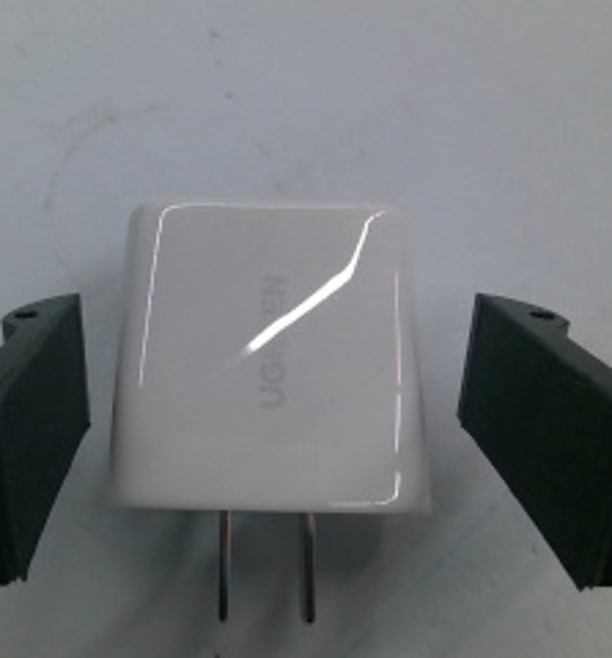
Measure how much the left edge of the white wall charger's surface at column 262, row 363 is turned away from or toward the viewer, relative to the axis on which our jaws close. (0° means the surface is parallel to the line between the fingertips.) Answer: 1 deg away.
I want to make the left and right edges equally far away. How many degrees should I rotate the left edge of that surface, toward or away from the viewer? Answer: Turn it 3 deg away from the viewer.
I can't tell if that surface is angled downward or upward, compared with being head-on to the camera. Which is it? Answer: Up.
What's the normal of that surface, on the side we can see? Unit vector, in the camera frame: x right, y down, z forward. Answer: (0.12, -0.28, -0.95)
